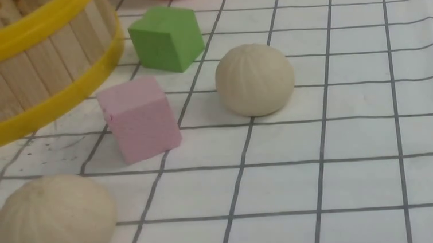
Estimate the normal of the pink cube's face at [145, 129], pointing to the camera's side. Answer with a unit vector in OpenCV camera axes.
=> x=0.34, y=0.49, z=-0.80
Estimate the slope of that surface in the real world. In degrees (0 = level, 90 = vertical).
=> 89 degrees
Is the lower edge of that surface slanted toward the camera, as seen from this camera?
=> Nope
